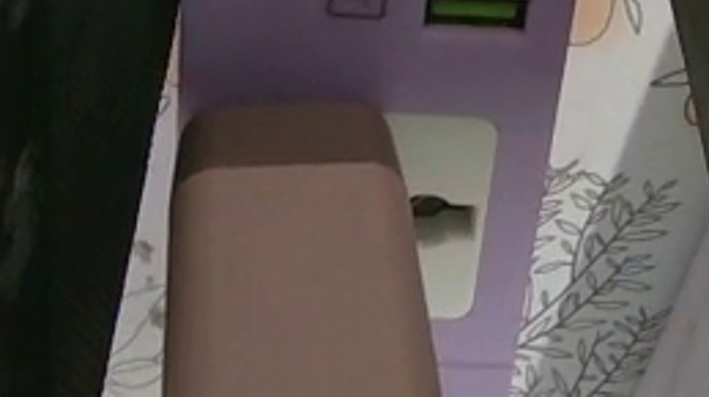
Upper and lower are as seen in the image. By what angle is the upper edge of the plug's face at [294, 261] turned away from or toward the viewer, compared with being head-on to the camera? Away by 37°
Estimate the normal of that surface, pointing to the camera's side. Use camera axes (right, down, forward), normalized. (0.01, -0.64, -0.77)
